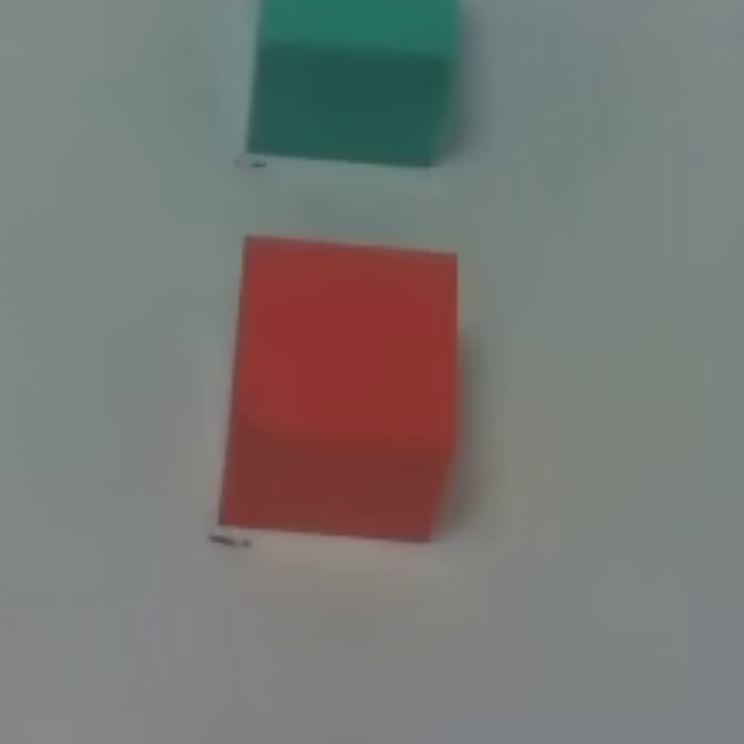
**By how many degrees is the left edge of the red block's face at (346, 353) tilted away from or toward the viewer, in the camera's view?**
toward by 9°

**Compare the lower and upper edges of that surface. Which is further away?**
upper

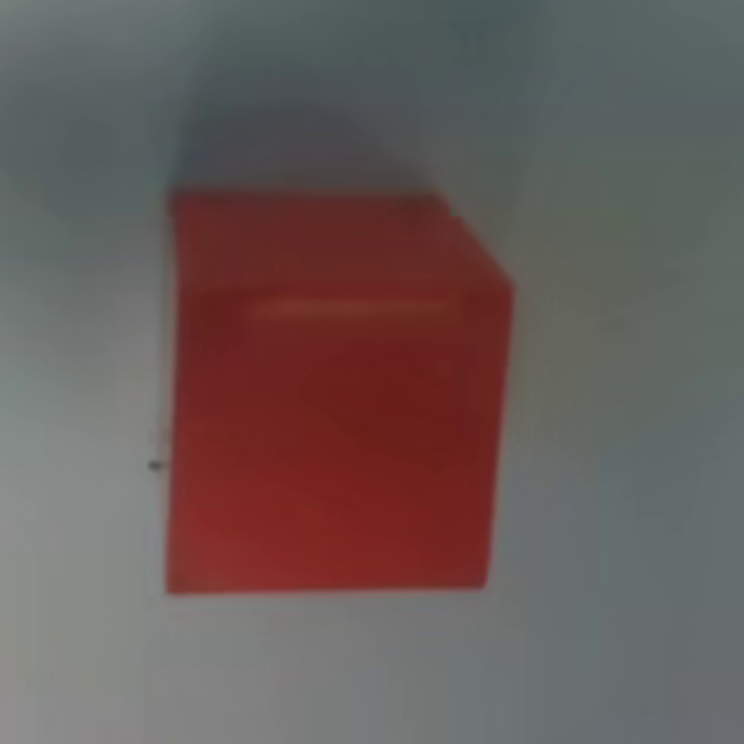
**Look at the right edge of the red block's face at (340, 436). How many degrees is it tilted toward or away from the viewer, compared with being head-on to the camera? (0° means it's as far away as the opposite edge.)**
away by 12°

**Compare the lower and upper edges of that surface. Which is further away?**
lower

